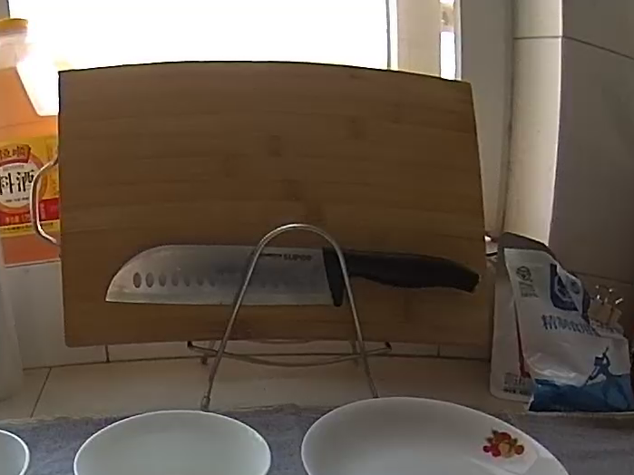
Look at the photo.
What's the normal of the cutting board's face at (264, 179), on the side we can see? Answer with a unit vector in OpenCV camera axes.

(0.17, -0.18, -0.97)

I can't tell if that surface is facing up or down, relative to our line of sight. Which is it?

Up

